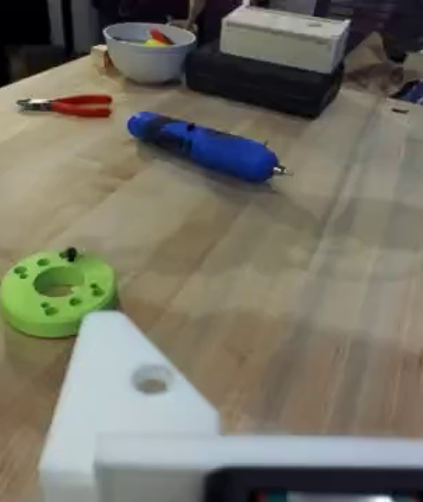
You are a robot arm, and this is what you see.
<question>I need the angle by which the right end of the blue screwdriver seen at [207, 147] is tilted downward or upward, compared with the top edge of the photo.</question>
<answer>18 deg down</answer>
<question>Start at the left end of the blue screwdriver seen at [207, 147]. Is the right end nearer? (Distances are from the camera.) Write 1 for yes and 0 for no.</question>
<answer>1</answer>
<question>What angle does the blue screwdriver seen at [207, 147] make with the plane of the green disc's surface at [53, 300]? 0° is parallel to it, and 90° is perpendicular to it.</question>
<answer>2 deg</answer>
